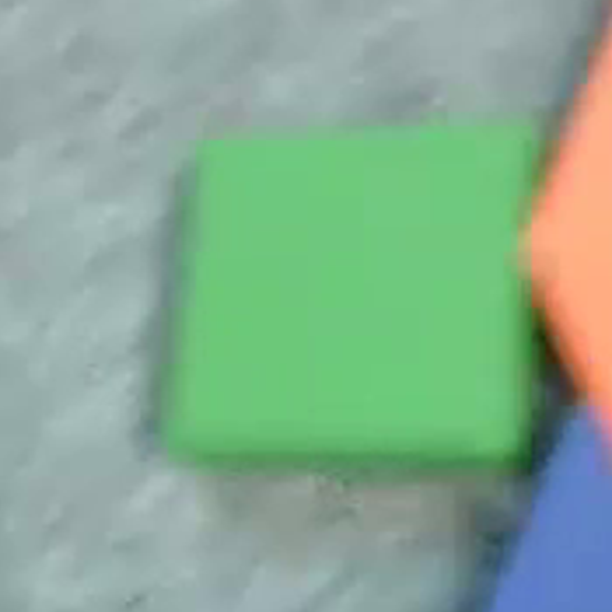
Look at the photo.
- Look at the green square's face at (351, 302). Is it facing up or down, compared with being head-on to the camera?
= Up
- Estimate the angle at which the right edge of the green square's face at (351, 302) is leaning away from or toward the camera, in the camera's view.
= 18° toward
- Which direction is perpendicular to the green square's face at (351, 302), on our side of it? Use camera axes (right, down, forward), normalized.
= x=-0.32, y=-0.40, z=-0.86
